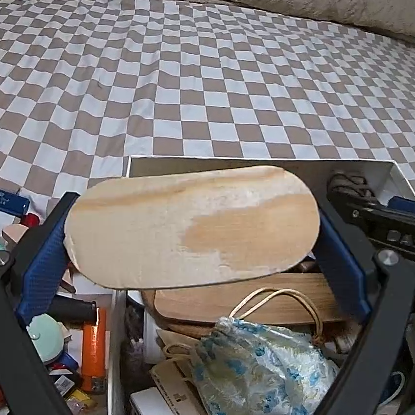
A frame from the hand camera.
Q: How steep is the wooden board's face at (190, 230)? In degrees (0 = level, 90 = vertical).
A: 24°.
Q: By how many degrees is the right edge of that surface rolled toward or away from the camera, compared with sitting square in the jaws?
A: Toward the camera by 2°.
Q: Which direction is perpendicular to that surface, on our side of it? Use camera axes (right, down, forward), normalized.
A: (0.03, -0.15, -0.99)
